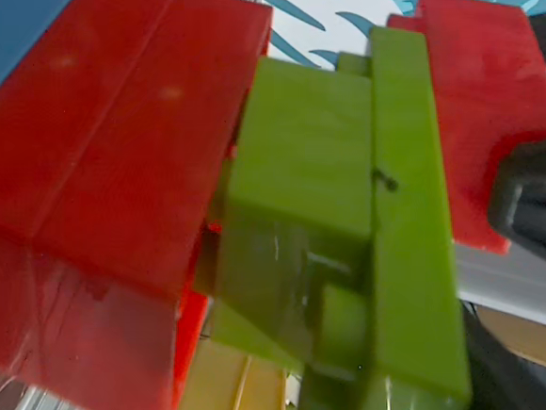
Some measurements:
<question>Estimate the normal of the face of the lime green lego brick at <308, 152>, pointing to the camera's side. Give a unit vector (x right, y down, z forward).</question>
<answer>x=0.14, y=-0.68, z=-0.72</answer>
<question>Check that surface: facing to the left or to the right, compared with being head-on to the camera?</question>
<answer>Right.</answer>
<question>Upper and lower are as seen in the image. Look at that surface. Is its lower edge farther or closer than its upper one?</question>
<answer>Closer.</answer>
